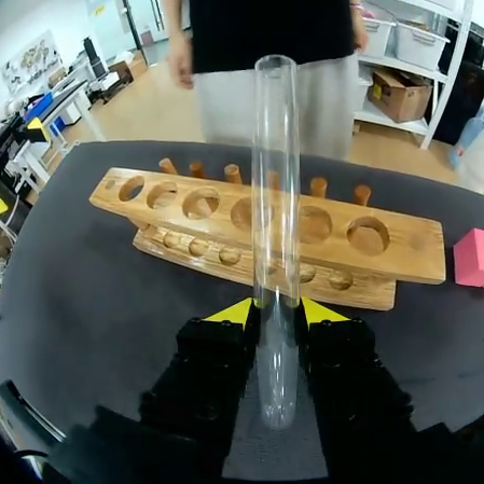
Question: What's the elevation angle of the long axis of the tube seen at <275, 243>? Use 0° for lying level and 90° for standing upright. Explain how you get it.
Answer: Ends: lower <277, 429>; upper <278, 55>
Axis, upper to lower (right, down, forward): (-0.01, 1.00, 0.02)
Up: (-0.19, -0.43, -0.88)
Result: 26°

